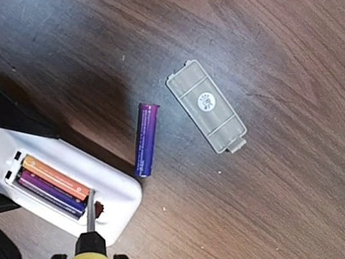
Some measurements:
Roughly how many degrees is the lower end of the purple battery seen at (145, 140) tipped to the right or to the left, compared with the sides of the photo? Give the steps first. Ends: lower (143, 176); upper (147, 104)
Result: Left by 3°.
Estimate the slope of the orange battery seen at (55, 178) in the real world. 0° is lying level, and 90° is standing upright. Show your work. Ends: left (23, 159); right (87, 196)
Axis, right to left (right, down, forward): x=-0.83, y=-0.49, z=-0.26
Up: x=0.08, y=0.10, z=-0.99
Result: 8°.
